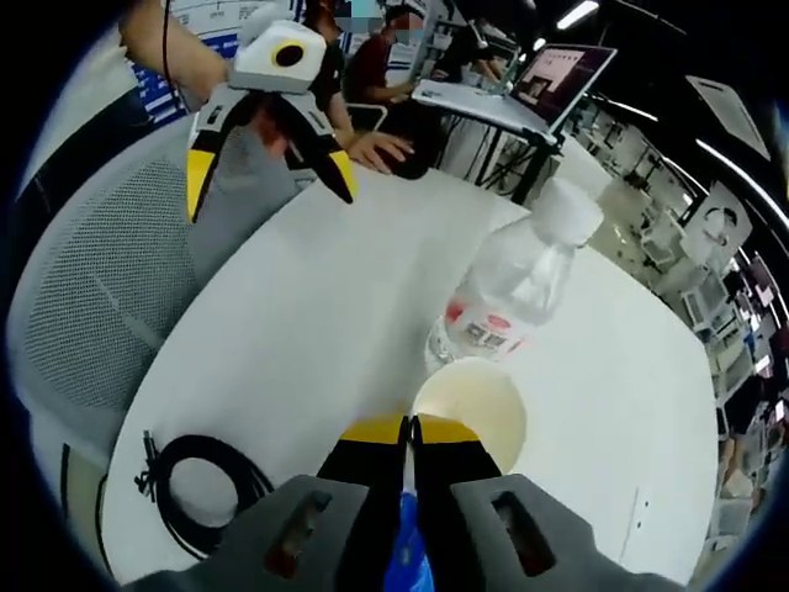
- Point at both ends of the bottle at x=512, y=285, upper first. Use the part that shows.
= x=587, y=195 and x=428, y=369
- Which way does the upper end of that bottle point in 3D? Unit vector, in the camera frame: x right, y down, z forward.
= [0.35, -0.62, -0.70]
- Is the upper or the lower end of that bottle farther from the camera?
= the lower end
